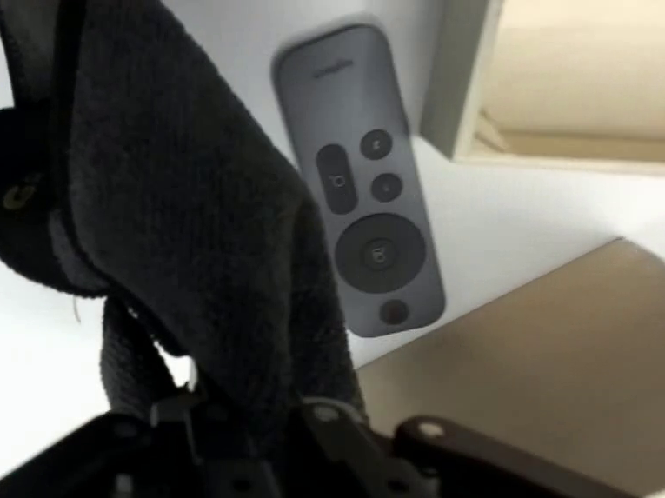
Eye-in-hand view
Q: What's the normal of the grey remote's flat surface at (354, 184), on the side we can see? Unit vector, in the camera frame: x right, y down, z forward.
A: [0.07, 0.30, -0.95]
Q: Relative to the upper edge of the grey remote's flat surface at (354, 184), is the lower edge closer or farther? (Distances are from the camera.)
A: farther
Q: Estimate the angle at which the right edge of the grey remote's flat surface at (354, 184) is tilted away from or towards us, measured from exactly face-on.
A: away by 6 degrees
